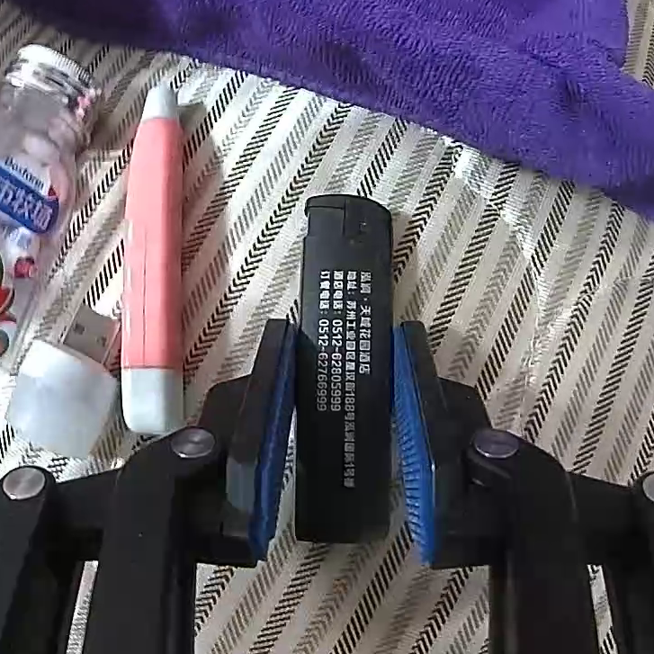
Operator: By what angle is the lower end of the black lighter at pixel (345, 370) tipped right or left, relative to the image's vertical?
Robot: Left by 3°.
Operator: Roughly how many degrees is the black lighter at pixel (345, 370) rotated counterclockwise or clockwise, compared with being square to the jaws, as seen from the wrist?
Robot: Clockwise by 3°.
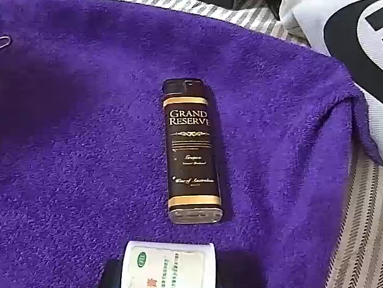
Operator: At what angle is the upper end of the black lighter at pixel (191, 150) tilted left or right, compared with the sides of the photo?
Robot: Left by 6°.
